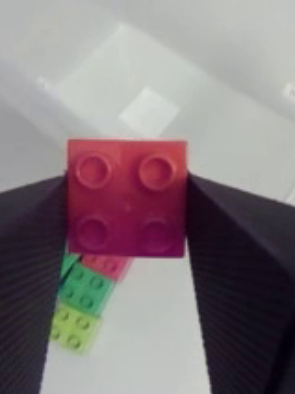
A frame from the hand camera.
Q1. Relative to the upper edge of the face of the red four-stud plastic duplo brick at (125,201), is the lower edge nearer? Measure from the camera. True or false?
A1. False

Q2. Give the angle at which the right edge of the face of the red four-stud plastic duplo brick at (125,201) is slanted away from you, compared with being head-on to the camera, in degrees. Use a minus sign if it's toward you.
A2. -3

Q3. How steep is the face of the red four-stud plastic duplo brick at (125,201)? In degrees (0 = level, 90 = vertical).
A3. 26 degrees

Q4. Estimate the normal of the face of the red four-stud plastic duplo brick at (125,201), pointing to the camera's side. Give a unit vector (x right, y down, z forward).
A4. x=0.00, y=0.15, z=-0.99

